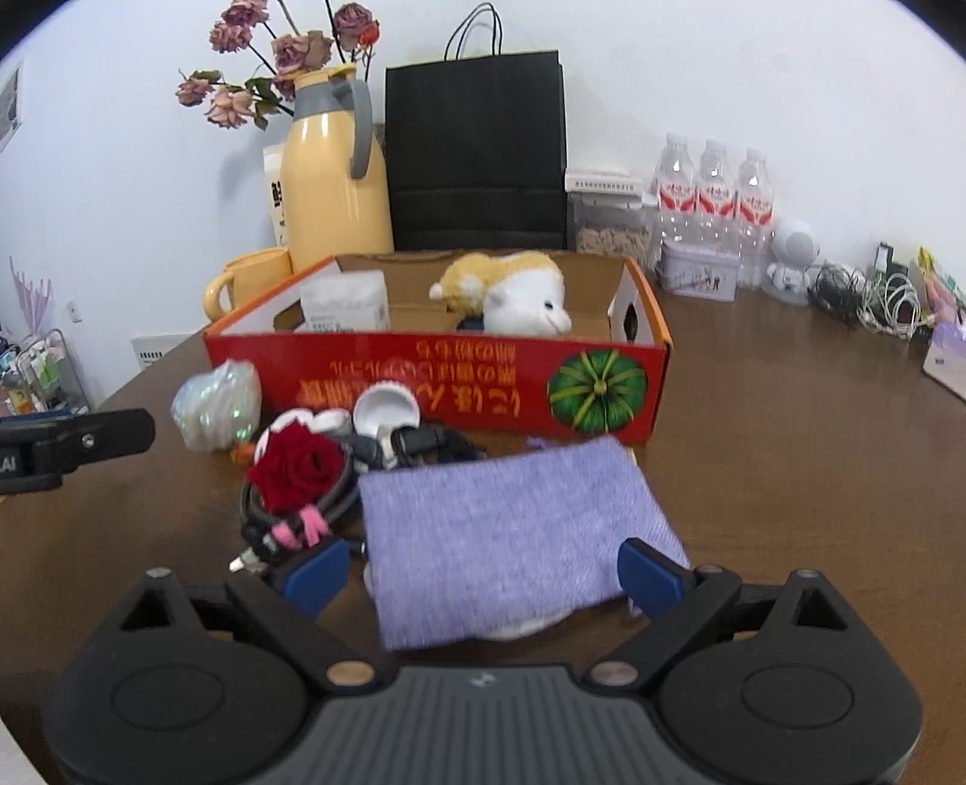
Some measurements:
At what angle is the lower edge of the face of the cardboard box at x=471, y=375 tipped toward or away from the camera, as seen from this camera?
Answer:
31° away
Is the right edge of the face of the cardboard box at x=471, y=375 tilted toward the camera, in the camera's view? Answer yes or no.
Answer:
yes
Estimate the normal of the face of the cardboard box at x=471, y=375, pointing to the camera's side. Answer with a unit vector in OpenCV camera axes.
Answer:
x=-0.19, y=0.53, z=-0.83
